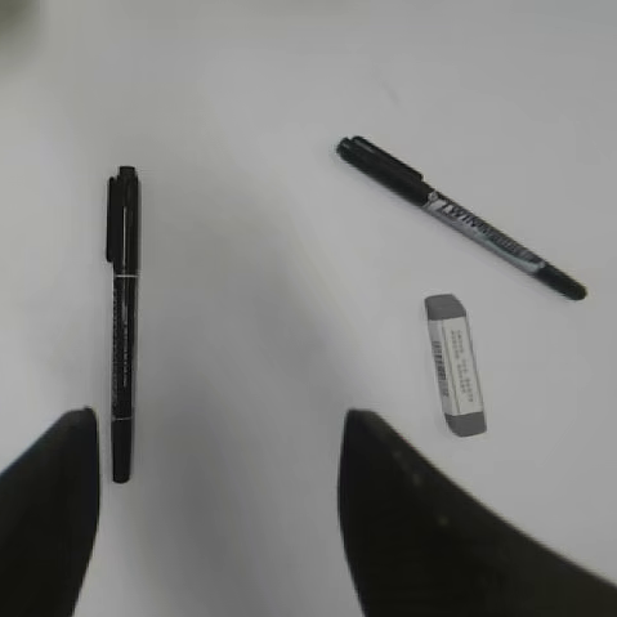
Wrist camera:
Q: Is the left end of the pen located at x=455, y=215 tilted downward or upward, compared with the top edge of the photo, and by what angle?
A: Upward by 33 degrees.
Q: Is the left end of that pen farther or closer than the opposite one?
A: Closer.
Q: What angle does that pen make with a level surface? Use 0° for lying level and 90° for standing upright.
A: 0 degrees.
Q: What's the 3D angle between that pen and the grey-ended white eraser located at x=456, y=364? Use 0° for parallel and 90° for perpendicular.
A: 49 degrees.
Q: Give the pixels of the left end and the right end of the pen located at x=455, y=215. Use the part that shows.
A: x=341, y=141 and x=583, y=299
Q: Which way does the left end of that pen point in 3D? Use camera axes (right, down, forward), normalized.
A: x=-0.82, y=-0.52, z=-0.23
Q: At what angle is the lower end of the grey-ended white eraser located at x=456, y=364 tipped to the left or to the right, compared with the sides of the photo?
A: To the right by 11 degrees.
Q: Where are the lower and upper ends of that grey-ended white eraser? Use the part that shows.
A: x=470, y=436 and x=442, y=294
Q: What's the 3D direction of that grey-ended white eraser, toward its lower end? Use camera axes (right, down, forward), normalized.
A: x=0.17, y=0.98, z=0.02
